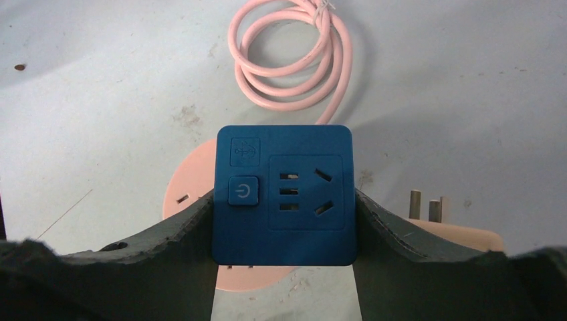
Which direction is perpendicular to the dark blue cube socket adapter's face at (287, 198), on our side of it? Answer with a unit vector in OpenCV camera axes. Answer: x=-0.05, y=-0.27, z=-0.96
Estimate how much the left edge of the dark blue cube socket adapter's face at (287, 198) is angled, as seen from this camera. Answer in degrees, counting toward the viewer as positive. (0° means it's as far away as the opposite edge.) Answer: -2
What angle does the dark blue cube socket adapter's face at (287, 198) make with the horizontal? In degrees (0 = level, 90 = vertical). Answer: 3 degrees
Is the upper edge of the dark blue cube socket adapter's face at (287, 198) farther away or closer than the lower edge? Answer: farther away
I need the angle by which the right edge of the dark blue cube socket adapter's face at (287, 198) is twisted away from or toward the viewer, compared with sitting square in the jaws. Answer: toward the viewer by 2 degrees
